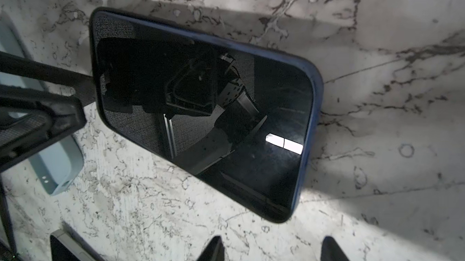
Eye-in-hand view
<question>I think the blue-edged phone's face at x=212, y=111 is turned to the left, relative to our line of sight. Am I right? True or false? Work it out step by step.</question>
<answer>Normal (right, down, forward): (-0.59, 0.29, -0.75)
Result: True.</answer>
